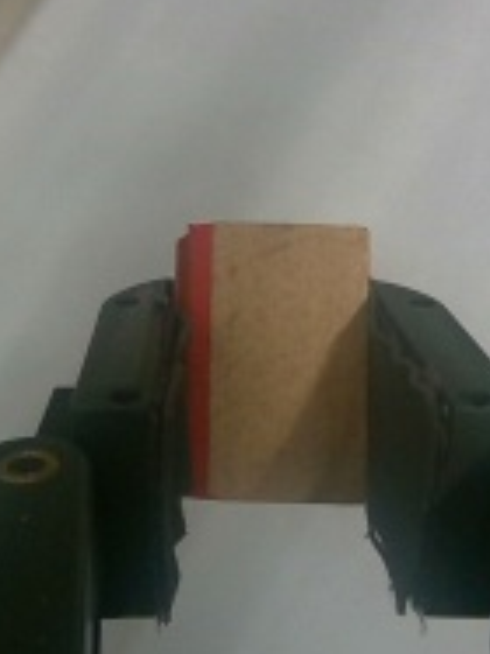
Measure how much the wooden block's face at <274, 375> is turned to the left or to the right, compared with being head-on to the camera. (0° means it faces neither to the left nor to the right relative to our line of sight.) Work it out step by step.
Normal (right, down, forward): x=0.06, y=0.06, z=-1.00
Result: 6° to the right
